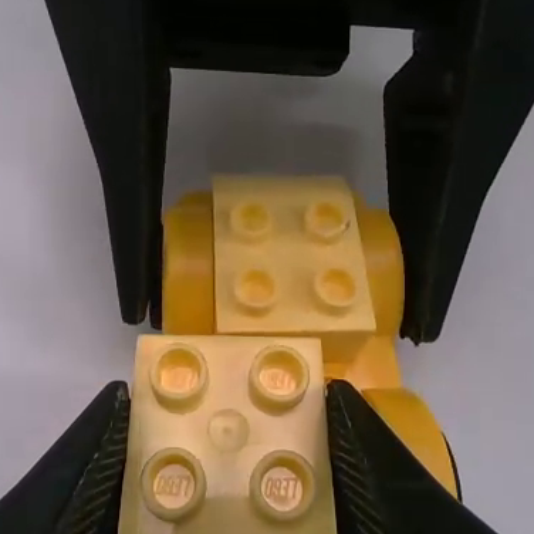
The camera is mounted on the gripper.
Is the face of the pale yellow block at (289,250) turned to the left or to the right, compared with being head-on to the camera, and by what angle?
8 deg to the right

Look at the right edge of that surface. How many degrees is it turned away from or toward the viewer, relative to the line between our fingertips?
1 deg away from the viewer

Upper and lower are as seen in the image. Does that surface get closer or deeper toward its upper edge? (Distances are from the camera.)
Deeper

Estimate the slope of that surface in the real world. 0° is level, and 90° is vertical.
5 deg

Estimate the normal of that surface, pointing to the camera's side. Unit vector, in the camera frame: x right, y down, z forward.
[0.08, -0.41, -0.91]

